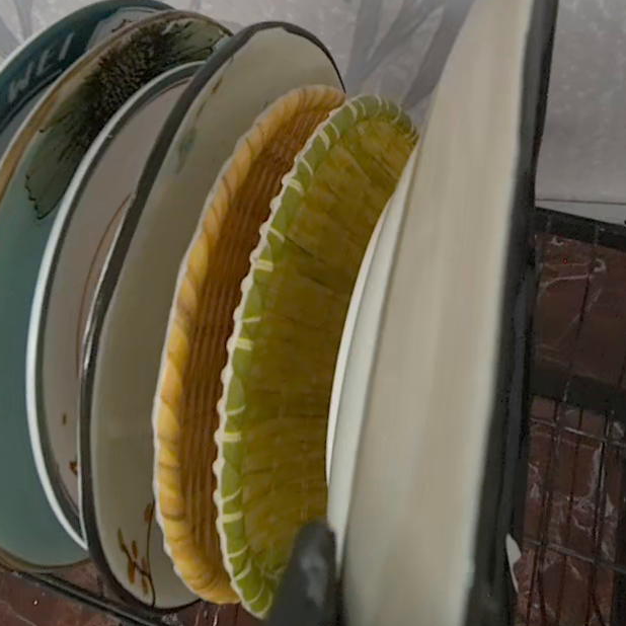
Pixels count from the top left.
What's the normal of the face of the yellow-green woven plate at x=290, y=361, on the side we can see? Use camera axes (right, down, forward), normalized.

(0.84, 0.17, -0.52)

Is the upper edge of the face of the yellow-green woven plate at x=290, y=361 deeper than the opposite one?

No.

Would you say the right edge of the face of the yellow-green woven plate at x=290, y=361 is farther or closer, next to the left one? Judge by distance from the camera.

Farther.

